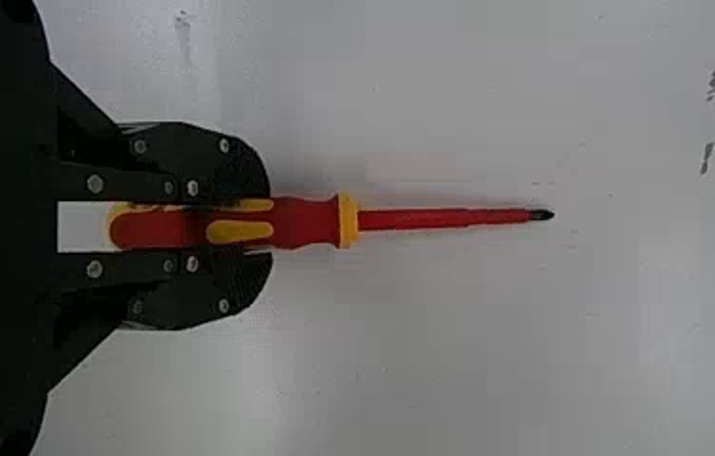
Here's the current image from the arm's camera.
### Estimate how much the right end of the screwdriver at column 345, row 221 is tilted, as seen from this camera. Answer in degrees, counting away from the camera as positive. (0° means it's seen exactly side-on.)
8

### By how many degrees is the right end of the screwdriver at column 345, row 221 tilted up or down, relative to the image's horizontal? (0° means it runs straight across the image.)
Up by 2°.

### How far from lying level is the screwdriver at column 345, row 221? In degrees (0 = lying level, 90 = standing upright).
10°.

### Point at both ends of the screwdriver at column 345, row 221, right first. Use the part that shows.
column 552, row 215 and column 109, row 228

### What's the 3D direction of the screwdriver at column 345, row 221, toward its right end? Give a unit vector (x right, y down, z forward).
(0.99, -0.03, 0.14)

